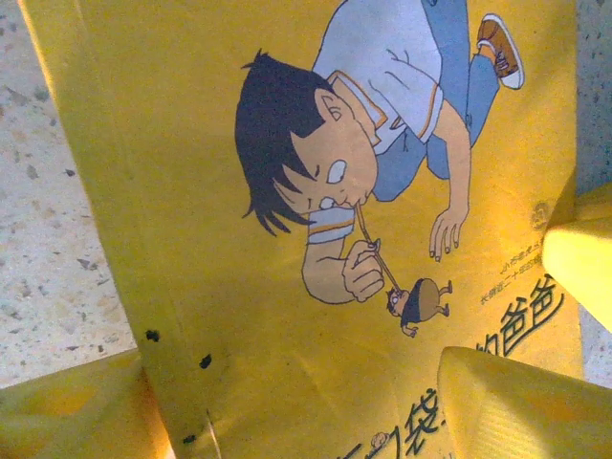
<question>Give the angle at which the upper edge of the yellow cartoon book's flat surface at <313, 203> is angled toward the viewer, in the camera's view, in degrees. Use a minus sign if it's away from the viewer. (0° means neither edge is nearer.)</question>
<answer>2</answer>
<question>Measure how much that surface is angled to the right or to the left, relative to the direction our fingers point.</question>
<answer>31° right</answer>
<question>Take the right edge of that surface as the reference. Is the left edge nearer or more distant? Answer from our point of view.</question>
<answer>nearer</answer>
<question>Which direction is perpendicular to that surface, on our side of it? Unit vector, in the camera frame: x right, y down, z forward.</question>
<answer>x=0.47, y=0.10, z=-0.88</answer>
